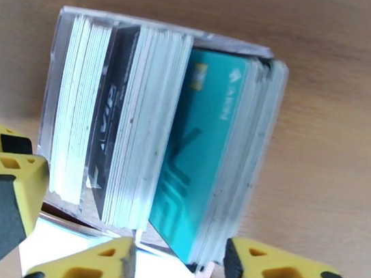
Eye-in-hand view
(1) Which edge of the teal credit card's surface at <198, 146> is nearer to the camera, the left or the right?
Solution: right
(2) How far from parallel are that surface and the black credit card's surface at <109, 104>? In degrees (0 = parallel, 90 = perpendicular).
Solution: 2°
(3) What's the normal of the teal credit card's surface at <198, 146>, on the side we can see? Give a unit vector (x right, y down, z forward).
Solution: (-0.77, -0.03, -0.63)
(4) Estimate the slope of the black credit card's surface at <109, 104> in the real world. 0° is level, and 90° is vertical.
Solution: 47°
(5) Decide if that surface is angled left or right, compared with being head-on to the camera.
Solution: left
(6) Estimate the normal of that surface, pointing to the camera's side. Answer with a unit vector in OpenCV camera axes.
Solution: (-0.75, -0.02, -0.66)
